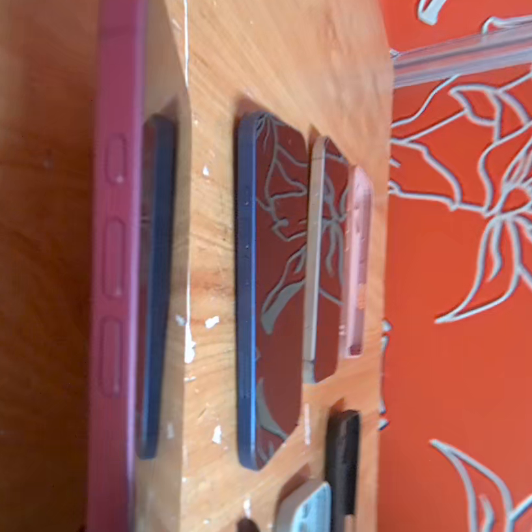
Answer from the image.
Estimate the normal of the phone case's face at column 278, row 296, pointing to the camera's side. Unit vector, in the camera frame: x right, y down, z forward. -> x=0.93, y=0.02, z=-0.37
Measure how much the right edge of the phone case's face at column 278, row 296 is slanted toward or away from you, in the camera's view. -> 70° away
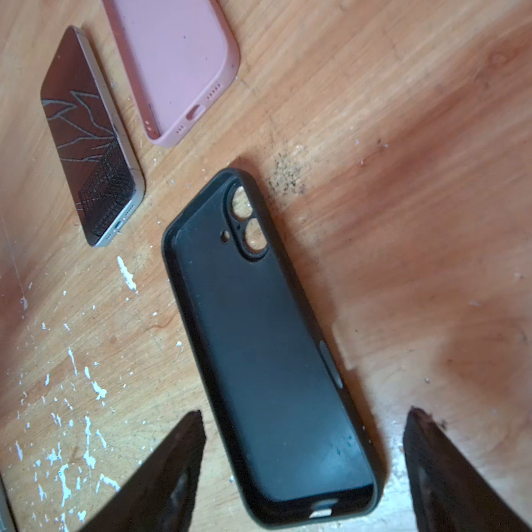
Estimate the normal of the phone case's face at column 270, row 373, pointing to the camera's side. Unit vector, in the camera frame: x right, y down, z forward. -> x=-0.61, y=0.07, z=-0.79
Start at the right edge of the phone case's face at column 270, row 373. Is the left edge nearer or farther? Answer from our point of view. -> Farther
